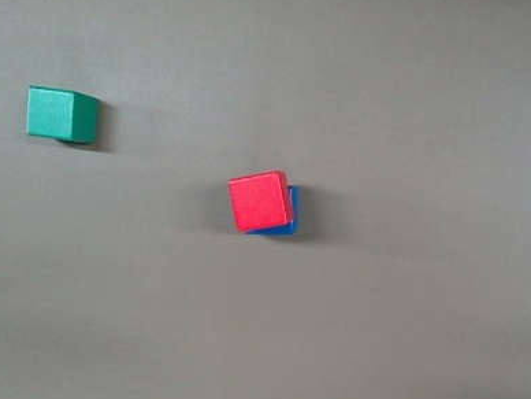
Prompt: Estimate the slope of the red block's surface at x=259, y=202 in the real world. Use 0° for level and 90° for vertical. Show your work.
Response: Normal (right, down, forward): (-0.21, 0.05, -0.98)
Up: (-0.16, 0.03, -0.99)
Result: 3 degrees

